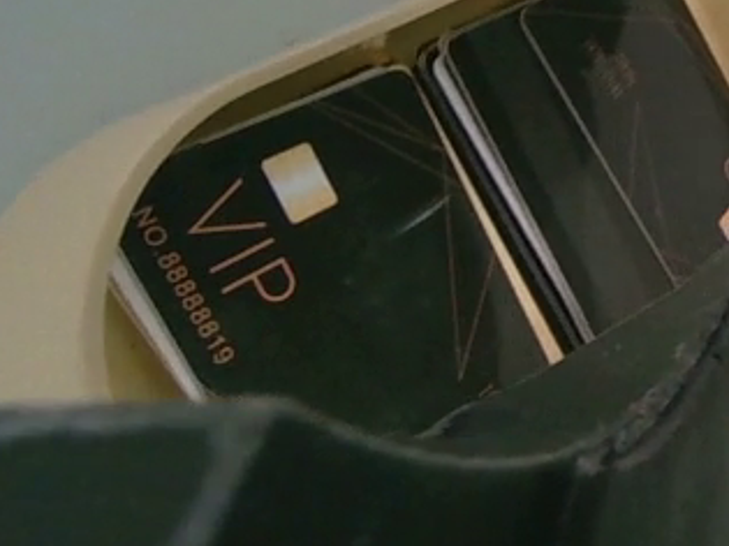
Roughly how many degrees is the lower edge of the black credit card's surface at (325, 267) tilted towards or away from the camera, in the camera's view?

Towards by 7°.

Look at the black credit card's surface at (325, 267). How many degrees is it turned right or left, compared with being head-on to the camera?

Right by 33°.

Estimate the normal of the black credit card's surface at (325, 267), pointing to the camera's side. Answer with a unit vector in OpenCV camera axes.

[0.57, -0.10, -0.82]

